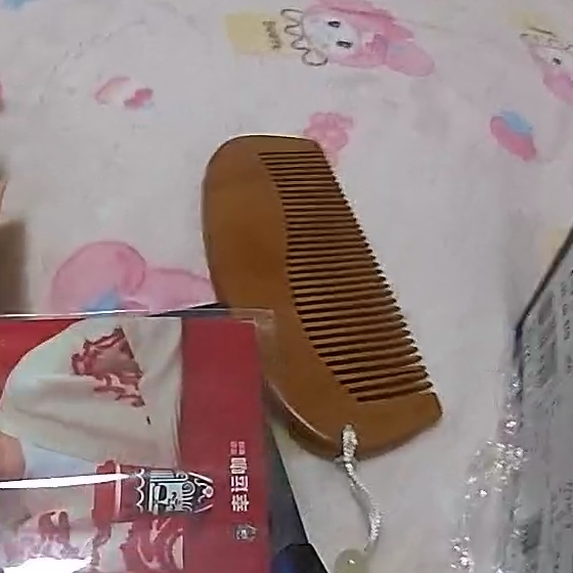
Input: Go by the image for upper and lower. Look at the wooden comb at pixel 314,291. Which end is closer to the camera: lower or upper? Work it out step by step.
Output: Ends: upper 244,133; lower 374,454
Axis, lower to upper (right, down, forward): x=-0.27, y=-0.74, z=0.62
Result: the lower end
